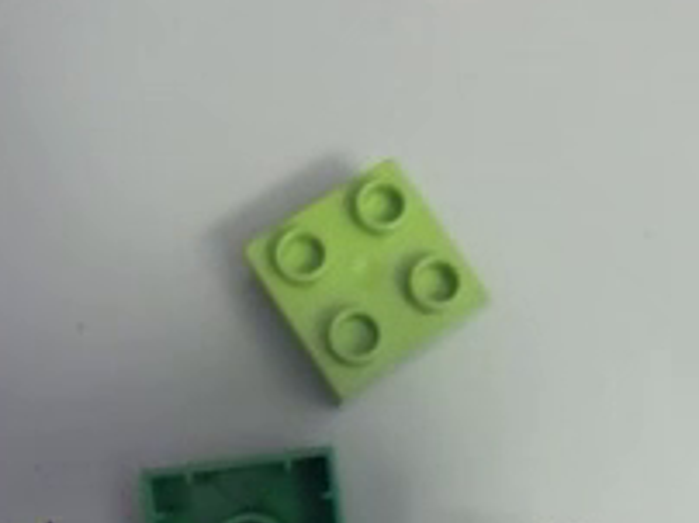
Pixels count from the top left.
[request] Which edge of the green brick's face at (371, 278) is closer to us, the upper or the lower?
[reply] the lower edge
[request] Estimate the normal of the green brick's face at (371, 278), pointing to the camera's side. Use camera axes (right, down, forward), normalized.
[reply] x=0.06, y=-0.25, z=-0.97
